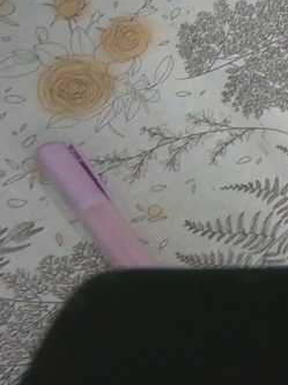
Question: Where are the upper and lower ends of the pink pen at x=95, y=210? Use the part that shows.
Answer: x=49, y=142 and x=139, y=274

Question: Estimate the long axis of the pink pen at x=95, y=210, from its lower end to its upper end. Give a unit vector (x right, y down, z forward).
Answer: x=-0.50, y=-0.85, z=0.18

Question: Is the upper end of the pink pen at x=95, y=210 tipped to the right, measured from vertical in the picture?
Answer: Nope.

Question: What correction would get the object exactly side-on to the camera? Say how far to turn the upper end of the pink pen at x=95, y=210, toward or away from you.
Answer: Turn it toward me by 11°.

